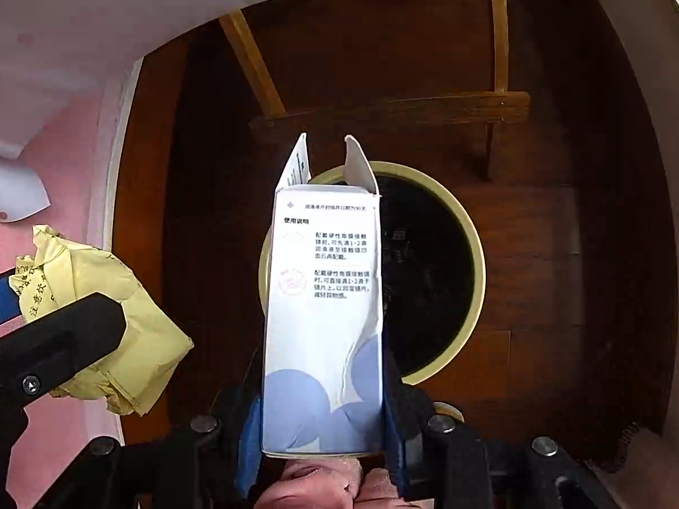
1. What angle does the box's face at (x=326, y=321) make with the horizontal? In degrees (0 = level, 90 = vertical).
28°
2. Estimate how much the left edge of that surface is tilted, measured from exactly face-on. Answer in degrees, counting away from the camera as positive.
-3
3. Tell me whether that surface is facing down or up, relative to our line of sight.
Up
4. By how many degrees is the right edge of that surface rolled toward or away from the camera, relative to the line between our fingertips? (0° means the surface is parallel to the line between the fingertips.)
Away from the camera by 2°
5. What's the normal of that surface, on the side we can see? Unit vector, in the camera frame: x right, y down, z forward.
[0.08, -0.42, -0.90]
